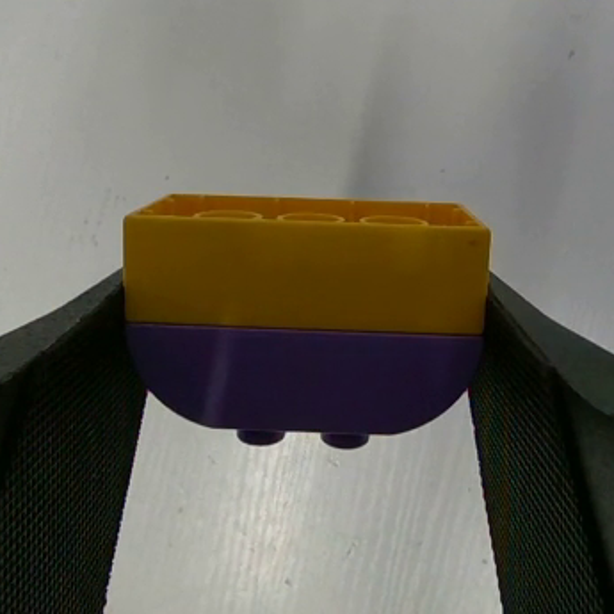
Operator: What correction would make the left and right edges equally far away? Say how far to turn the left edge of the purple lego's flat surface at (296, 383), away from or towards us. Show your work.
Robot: Normal (right, down, forward): [-0.06, 0.40, -0.92]
Result: Turn it towards us by 5 degrees.
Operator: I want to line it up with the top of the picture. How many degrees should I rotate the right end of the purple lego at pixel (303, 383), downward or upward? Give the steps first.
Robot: Ends: right (481, 388); left (121, 376)
Result: Turn it upward by 2 degrees.
